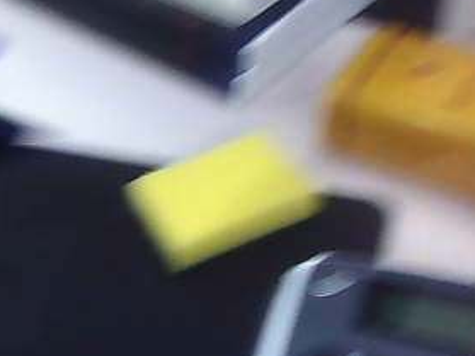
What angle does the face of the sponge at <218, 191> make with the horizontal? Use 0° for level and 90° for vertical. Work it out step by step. Normal (right, down, forward): x=-0.02, y=-0.68, z=-0.73
Up: x=-0.01, y=-0.70, z=-0.71
Result: 2°
